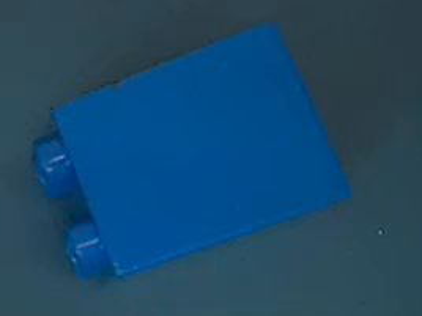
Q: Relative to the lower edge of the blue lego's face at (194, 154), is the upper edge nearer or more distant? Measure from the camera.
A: More distant.
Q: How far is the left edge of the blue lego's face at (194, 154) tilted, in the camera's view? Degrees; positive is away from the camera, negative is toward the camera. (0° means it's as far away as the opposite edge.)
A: -7
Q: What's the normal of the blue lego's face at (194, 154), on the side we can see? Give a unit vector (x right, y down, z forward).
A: (0.14, -0.16, -0.98)
